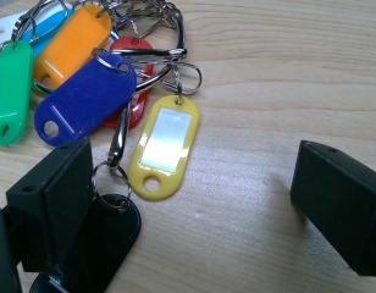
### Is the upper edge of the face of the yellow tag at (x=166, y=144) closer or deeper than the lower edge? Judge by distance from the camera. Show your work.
Normal (right, down, forward): x=0.07, y=-0.44, z=-0.90
Result: deeper

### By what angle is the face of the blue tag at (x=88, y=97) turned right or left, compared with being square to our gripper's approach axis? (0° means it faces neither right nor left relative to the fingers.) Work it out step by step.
Normal (right, down, forward): x=0.01, y=0.07, z=-1.00
Fingers: x=-0.07, y=-0.31, z=0.95
Result: left by 4 deg

